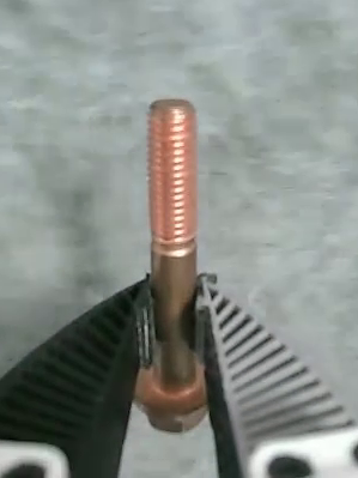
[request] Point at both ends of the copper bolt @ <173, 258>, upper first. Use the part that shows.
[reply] <172, 100> and <175, 430>
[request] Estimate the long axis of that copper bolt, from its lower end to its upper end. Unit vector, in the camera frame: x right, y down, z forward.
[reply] x=0.00, y=-0.87, z=-0.50
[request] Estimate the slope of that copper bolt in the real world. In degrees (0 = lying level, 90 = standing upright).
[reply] 1 degree
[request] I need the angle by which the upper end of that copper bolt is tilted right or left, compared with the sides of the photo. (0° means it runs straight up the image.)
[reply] 0 degrees
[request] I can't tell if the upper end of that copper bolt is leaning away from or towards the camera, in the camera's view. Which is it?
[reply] towards
